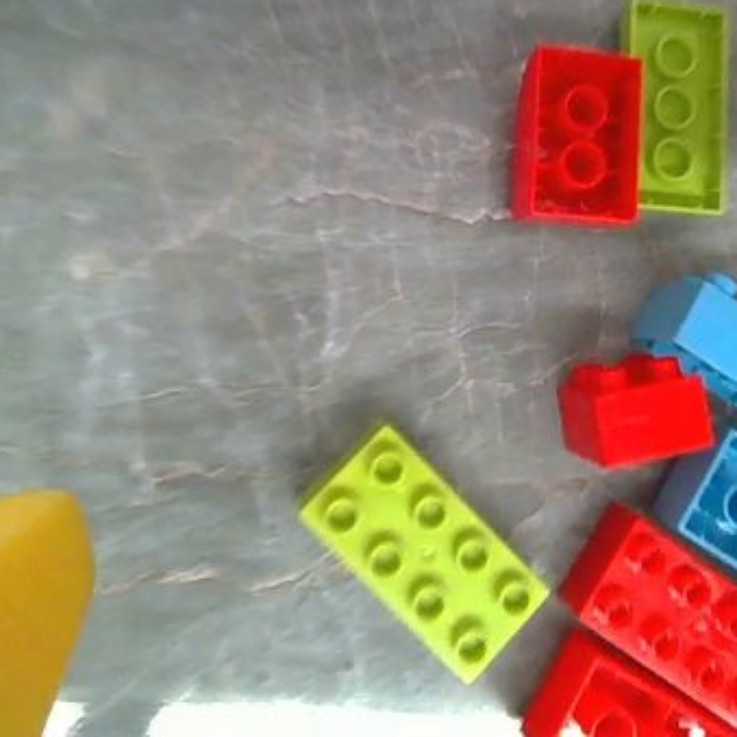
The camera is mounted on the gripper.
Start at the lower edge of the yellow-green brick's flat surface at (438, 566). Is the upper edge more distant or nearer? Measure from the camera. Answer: nearer
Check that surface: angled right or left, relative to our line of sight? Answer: right
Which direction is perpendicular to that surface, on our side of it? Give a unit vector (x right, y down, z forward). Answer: (0.10, 0.07, -0.99)
